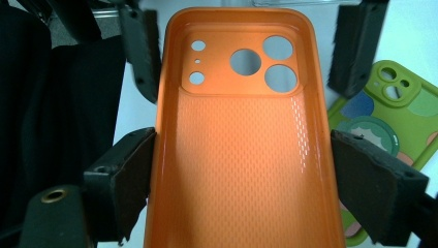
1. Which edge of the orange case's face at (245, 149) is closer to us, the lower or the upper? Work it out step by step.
Normal (right, down, forward): x=-0.01, y=-0.35, z=-0.94
Result: the lower edge
